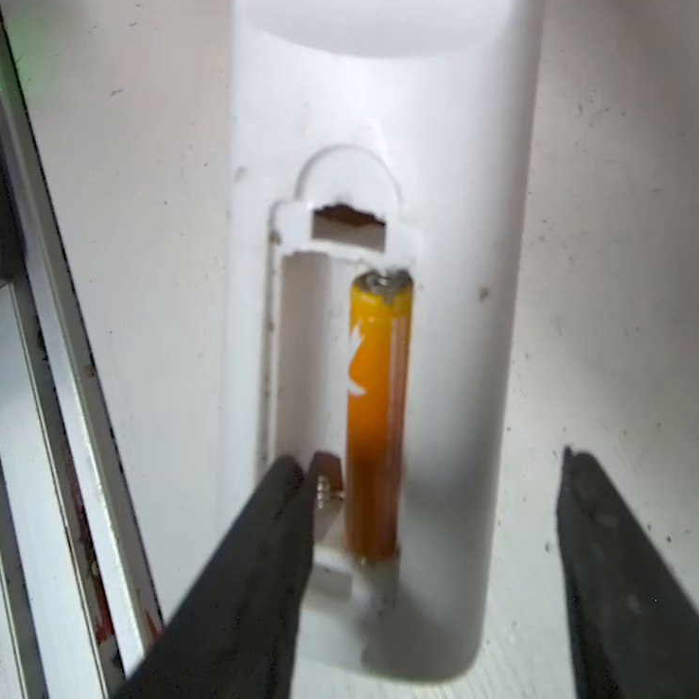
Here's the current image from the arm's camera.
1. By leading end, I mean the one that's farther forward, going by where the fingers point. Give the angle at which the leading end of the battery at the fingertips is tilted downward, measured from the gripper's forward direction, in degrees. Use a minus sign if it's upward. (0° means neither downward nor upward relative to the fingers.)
-69
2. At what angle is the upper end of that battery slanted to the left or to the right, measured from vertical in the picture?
Right by 3 degrees
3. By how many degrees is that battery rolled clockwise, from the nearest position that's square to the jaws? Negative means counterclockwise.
4
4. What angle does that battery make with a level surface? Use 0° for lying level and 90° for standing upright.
22 degrees
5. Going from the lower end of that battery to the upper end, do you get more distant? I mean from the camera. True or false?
False
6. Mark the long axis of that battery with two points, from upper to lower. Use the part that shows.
[383, 270] and [366, 562]
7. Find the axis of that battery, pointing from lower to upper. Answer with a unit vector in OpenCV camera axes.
[0.04, -0.91, -0.41]
